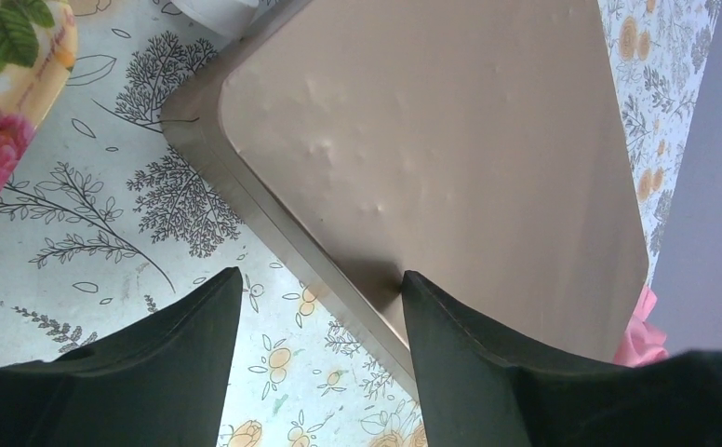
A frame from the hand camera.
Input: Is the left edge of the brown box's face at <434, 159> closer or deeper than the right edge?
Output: closer
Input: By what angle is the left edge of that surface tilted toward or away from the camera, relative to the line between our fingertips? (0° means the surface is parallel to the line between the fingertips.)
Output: 36° toward
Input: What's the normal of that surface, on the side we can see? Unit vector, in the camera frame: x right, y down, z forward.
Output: (0.65, 0.11, -0.75)
